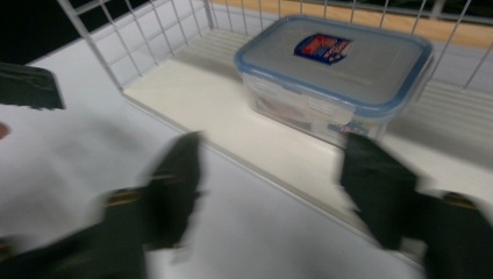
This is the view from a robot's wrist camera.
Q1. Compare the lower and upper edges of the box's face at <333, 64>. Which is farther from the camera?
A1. the upper edge

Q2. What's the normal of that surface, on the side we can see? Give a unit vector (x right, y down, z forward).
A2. [-0.15, -0.64, -0.75]

